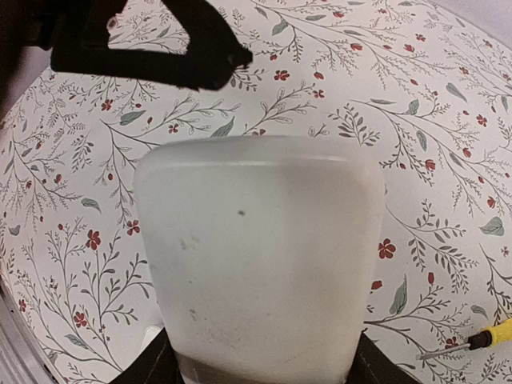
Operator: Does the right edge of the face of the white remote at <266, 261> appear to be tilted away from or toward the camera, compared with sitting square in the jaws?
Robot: Toward the camera
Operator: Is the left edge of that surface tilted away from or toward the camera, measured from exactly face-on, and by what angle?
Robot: Away from the camera by 8 degrees
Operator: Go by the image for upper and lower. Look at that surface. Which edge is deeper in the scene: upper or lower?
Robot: The lower edge
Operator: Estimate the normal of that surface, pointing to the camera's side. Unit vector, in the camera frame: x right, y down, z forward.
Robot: [-0.16, 0.22, -0.96]
